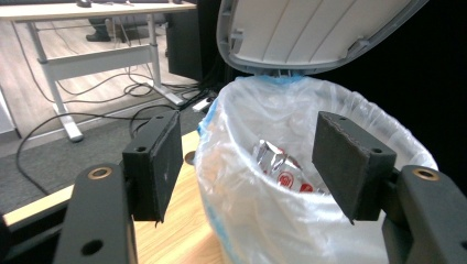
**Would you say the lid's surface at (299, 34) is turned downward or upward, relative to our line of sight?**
Down.

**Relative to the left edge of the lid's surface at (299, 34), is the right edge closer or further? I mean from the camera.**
Further.

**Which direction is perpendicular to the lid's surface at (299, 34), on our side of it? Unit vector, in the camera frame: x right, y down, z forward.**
x=0.10, y=0.94, z=-0.33

